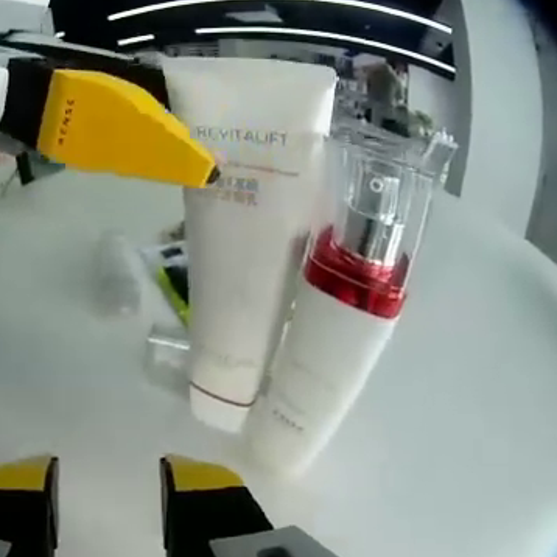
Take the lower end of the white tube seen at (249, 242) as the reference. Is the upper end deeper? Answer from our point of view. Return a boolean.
false
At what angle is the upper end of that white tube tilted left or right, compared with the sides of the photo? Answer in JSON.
{"direction": "right", "degrees": 9}
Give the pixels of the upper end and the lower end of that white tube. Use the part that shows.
(264, 57) and (205, 425)
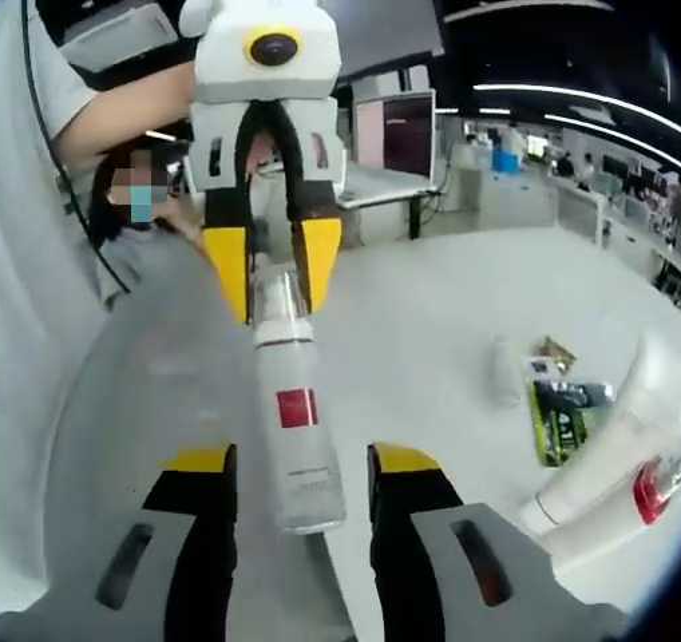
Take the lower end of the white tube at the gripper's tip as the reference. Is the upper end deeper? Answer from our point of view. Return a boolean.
true
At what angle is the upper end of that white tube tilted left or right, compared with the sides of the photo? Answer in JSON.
{"direction": "left", "degrees": 9}
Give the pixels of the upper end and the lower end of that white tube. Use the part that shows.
(273, 272) and (314, 532)
